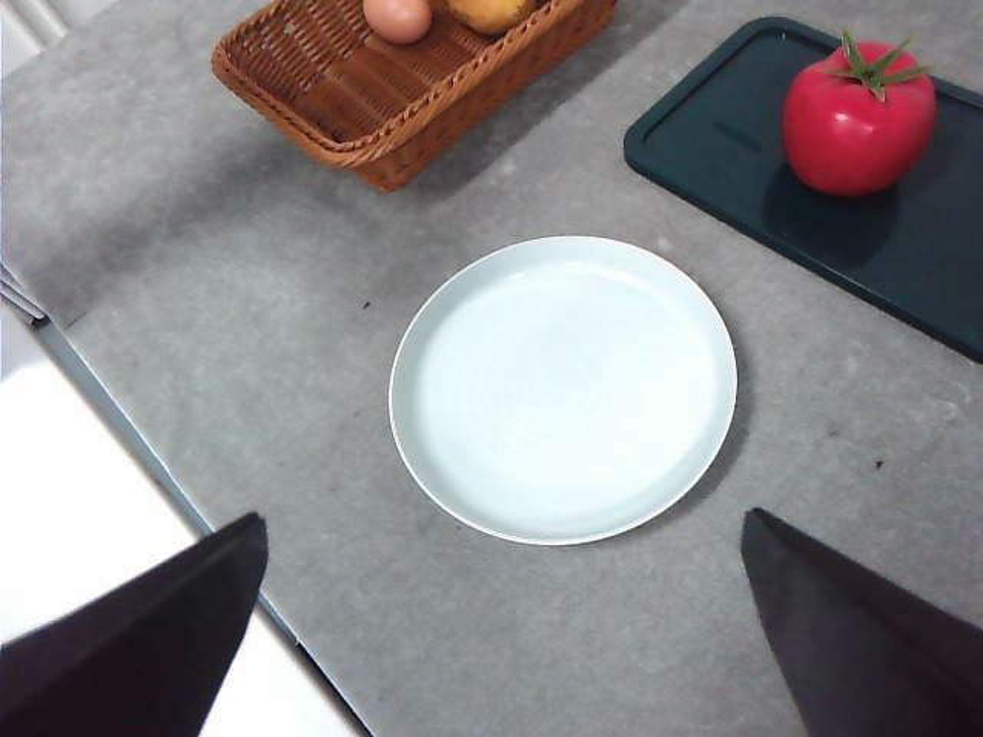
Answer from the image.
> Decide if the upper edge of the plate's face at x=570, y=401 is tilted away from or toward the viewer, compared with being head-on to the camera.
away
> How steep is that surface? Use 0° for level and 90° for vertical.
0°
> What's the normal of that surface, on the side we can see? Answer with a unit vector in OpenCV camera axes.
[-0.20, -0.47, -0.86]
